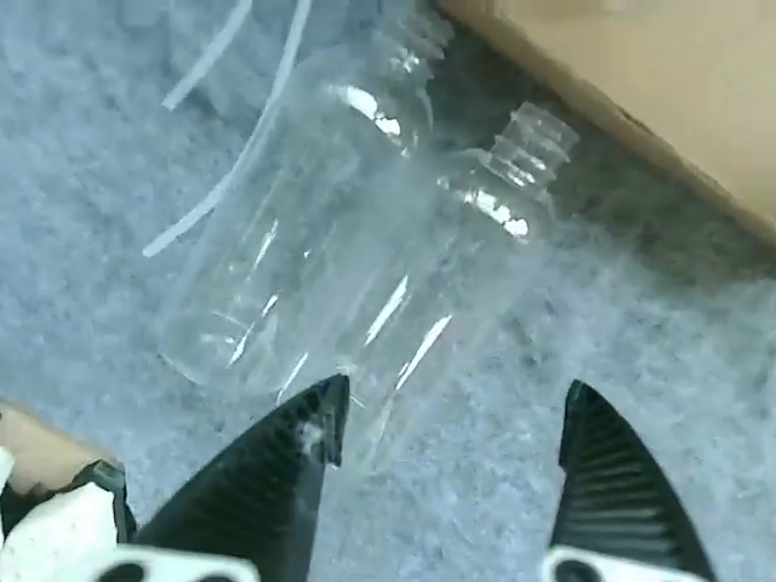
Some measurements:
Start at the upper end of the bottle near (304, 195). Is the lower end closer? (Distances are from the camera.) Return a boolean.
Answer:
False
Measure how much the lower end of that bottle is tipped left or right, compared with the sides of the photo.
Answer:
32° left
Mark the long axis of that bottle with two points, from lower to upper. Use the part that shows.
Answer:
(190, 378) and (422, 3)
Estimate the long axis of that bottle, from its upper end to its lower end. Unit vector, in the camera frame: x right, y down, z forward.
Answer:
[-0.55, 0.79, 0.27]
